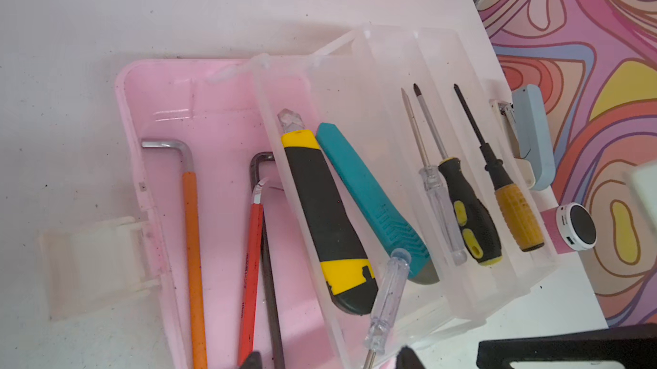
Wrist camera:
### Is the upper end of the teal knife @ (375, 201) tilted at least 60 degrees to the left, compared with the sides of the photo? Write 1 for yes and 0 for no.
0

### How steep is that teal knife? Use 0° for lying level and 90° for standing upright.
3 degrees

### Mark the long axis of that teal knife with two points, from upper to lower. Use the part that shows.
(318, 126) and (436, 282)

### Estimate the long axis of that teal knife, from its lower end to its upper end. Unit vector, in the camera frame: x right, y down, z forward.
[-0.62, -0.78, 0.09]

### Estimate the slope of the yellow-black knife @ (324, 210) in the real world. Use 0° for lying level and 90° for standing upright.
2 degrees

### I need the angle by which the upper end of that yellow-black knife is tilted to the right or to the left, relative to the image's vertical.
left by 21 degrees

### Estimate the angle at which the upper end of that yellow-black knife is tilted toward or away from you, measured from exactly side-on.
away by 12 degrees

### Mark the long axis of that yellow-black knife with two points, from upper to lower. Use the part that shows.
(286, 109) and (364, 316)

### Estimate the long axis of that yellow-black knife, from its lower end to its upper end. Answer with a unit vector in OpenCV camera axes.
[-0.37, -0.90, 0.25]

